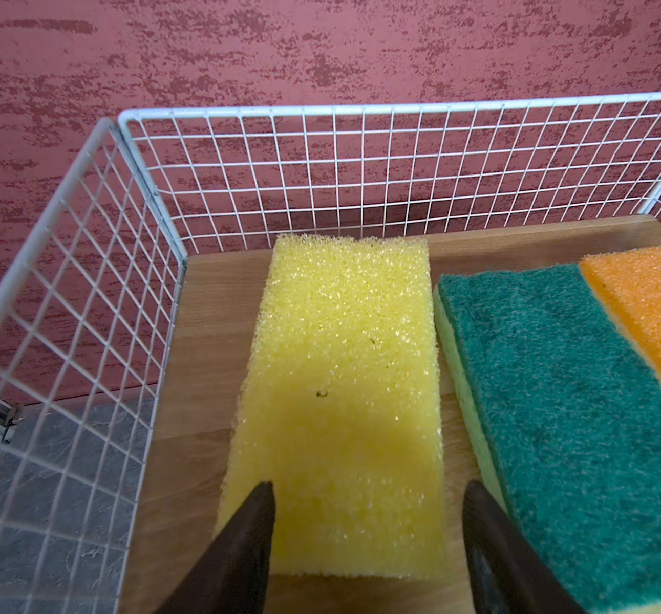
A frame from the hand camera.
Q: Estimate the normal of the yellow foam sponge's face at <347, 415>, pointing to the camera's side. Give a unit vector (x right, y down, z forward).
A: [-0.03, -0.60, -0.80]
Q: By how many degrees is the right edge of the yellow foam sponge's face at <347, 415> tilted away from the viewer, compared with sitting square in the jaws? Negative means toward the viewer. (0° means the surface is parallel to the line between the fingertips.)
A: 3
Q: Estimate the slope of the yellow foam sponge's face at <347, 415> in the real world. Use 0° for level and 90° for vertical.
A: 2°
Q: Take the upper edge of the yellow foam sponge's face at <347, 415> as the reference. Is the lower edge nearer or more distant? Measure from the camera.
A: Nearer
